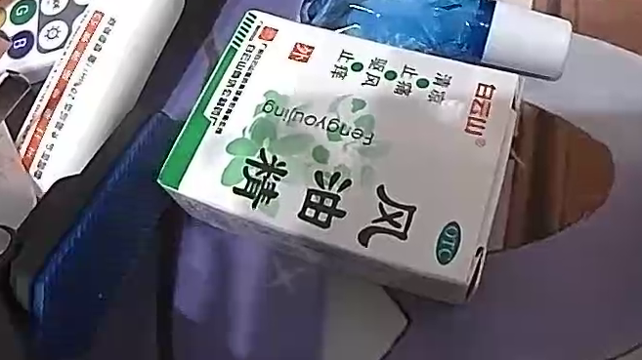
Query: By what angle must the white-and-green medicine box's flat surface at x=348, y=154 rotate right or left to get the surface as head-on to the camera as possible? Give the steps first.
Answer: Normal (right, down, forward): (-0.16, -0.37, -0.92)
Result: Turn it right by 7°
